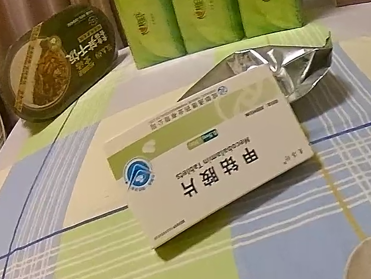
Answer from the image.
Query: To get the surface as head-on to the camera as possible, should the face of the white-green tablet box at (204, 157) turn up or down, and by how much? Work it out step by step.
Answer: Normal (right, down, forward): x=-0.01, y=-0.23, z=-0.97
Result: Turn it 11 degrees down.
